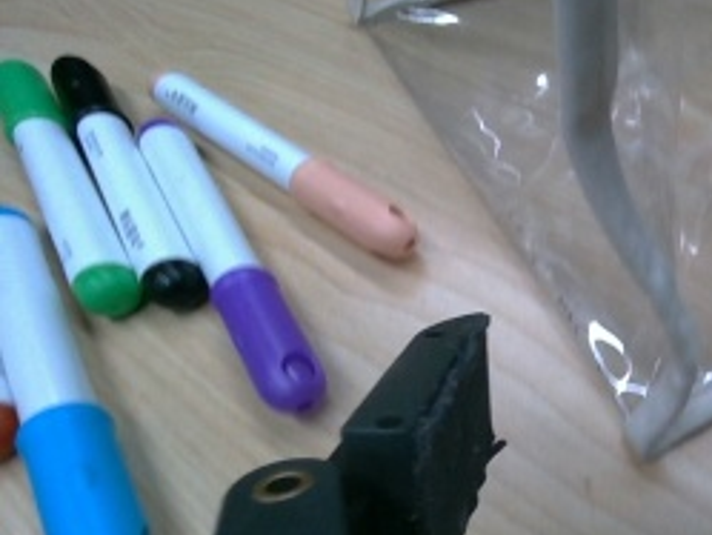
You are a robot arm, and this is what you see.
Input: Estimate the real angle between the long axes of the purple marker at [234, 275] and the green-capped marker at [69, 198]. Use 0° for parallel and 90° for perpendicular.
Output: 1 degree.
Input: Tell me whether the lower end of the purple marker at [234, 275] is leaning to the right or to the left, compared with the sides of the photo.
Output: Right.
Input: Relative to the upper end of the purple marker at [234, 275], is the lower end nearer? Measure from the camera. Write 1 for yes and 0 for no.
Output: 1
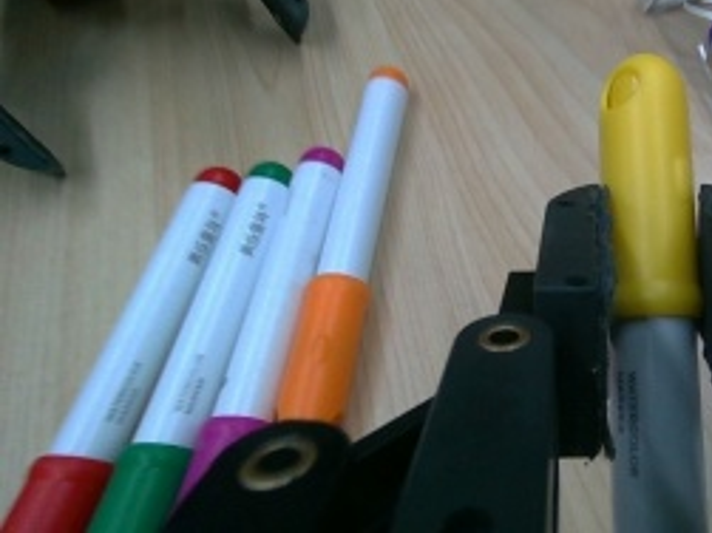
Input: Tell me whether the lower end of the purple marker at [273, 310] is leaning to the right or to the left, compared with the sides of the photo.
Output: Left.
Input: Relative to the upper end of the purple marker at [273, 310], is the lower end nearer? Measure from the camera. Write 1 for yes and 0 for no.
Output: 1
